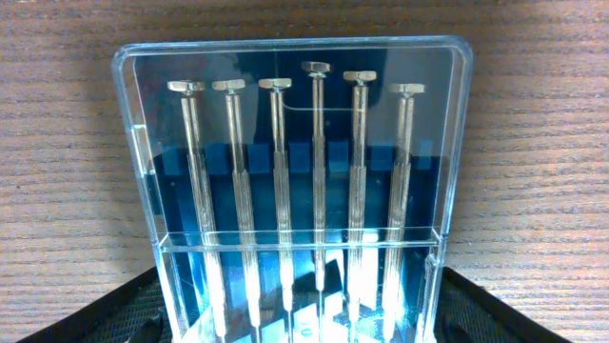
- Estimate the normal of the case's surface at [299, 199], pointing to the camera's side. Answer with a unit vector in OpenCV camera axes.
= x=-0.01, y=0.26, z=-0.97
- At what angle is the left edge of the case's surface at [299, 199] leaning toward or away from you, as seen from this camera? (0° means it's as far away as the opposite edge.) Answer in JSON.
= {"direction": "away", "degrees": 2}
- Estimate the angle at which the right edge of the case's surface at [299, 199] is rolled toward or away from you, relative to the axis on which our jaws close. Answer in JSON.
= {"direction": "none", "degrees": 0}
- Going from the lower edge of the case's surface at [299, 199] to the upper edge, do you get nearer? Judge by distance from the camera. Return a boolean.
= true
